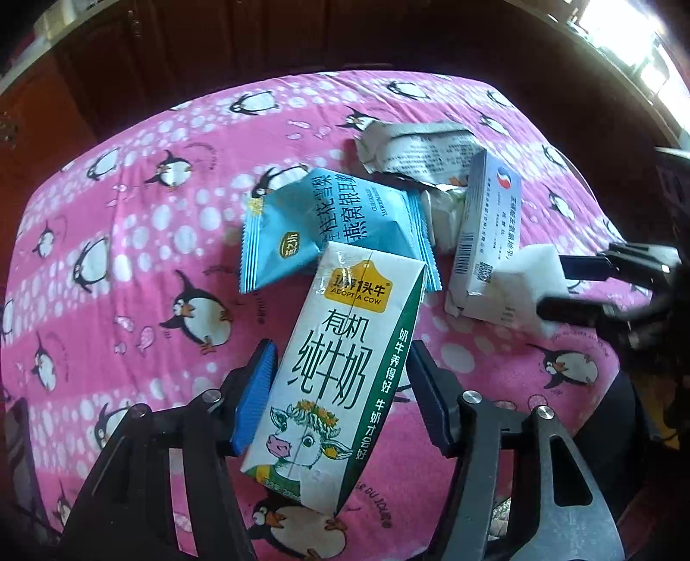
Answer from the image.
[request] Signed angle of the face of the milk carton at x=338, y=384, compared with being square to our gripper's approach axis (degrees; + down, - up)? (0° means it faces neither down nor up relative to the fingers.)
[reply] -38
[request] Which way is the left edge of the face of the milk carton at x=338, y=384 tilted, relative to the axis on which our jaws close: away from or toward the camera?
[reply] Away
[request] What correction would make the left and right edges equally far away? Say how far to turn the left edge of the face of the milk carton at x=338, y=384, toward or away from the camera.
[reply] Turn it toward the camera by 10 deg
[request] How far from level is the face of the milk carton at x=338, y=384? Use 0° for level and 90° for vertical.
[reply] 15 deg
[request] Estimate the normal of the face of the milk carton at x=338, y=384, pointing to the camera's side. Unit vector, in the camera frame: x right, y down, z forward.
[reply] [-0.14, -0.38, -0.91]
